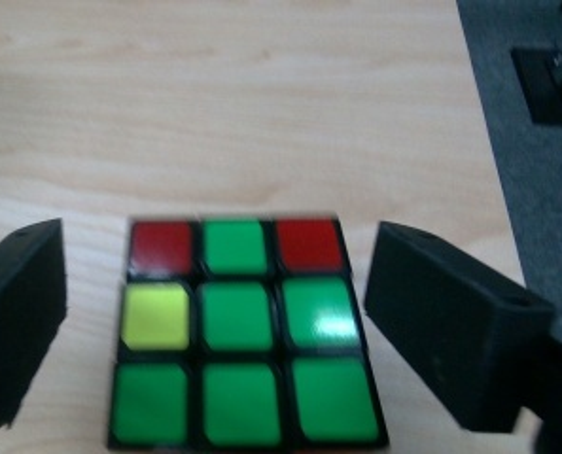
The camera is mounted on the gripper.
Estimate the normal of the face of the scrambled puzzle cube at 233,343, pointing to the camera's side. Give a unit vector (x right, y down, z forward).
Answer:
(0.14, -0.55, -0.82)
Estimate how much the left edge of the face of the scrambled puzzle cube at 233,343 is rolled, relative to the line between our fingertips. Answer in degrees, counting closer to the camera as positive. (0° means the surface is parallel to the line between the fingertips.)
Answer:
-4
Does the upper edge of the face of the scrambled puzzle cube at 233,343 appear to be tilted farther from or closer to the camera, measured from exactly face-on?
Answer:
Farther.
